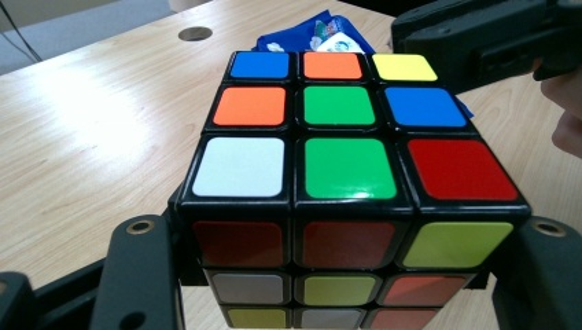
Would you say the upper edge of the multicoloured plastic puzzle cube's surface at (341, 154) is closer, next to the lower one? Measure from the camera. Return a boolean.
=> False
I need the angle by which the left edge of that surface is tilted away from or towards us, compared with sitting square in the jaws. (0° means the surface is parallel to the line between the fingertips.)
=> 0 degrees.
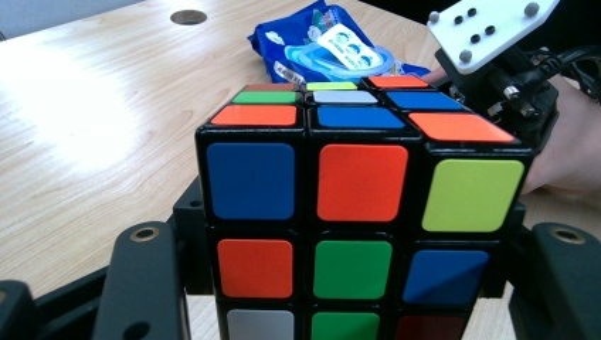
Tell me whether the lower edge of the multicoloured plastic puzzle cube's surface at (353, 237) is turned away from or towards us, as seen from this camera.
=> Away from us.
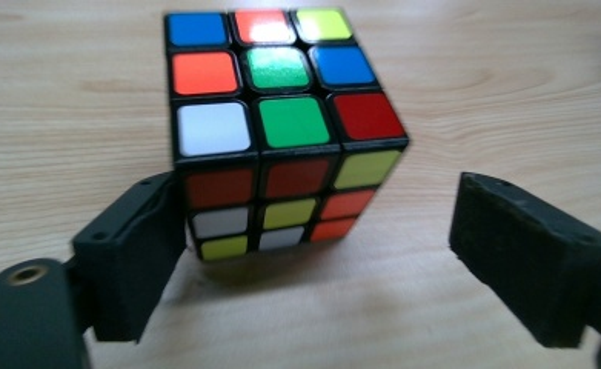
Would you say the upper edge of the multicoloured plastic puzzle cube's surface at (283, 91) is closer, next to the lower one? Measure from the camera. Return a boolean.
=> False
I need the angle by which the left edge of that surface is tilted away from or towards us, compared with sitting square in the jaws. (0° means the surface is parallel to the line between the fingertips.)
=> 7 degrees towards us.
